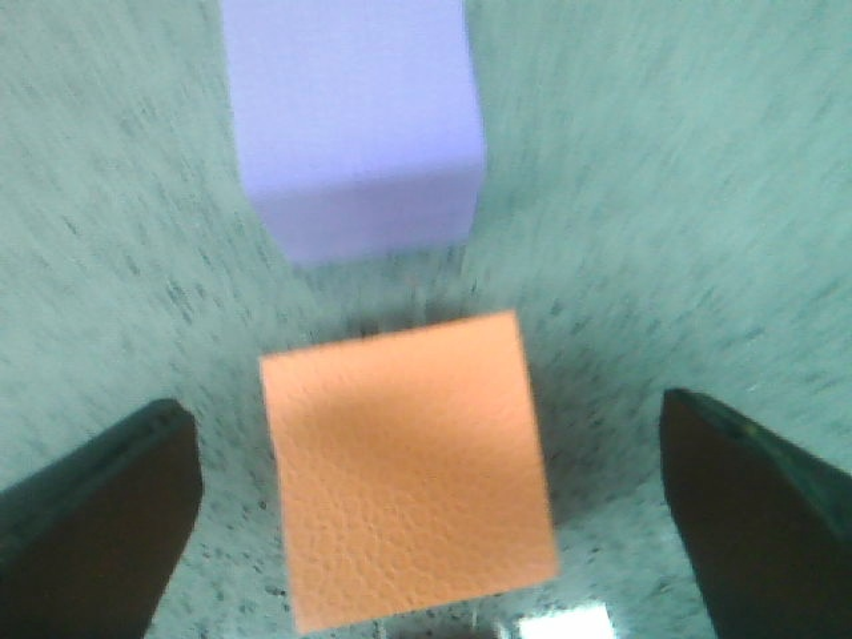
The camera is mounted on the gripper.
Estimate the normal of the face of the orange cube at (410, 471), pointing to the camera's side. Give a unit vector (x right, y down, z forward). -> [-0.01, -0.22, -0.98]
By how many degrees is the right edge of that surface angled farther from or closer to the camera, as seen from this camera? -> Closer to the camera by 2 deg.
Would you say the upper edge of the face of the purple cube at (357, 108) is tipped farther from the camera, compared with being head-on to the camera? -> Yes.
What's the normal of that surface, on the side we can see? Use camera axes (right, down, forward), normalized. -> [0.00, -0.13, -0.99]
